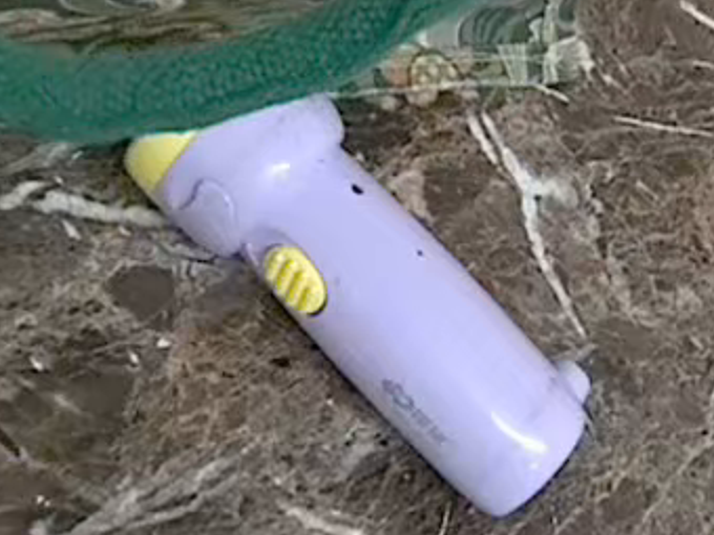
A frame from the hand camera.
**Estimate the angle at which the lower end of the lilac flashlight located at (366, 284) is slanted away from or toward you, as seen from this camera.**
away from me by 4°

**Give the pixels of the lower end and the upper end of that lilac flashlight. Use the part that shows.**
(553, 474) and (176, 92)

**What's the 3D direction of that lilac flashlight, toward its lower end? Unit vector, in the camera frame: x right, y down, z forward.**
(0.72, 0.69, 0.06)

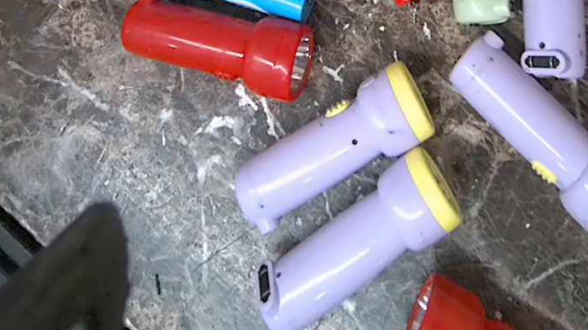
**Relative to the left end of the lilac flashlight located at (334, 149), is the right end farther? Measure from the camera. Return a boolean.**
false

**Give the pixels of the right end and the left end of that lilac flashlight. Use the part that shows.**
(422, 95) and (239, 207)

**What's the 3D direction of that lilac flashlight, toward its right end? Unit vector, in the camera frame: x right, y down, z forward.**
(0.85, -0.43, -0.31)

